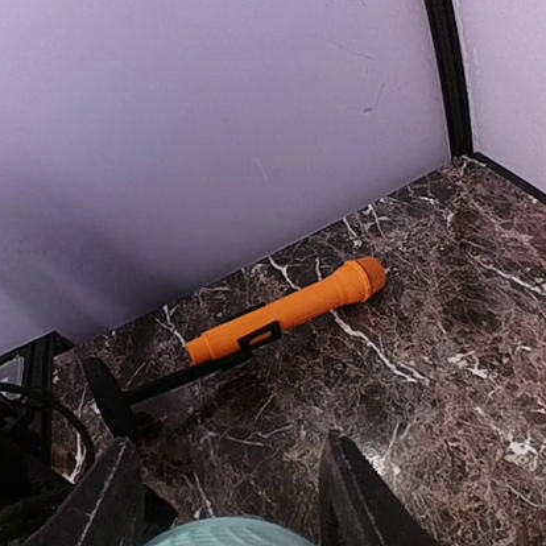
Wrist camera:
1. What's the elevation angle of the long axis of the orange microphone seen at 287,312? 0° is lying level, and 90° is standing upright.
11°
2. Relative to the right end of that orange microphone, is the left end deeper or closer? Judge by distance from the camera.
closer
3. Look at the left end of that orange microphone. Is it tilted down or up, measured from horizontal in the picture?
down
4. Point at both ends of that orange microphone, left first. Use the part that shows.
189,354 and 383,268
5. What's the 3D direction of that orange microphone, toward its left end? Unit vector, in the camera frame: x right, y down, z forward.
(-0.89, 0.37, -0.28)
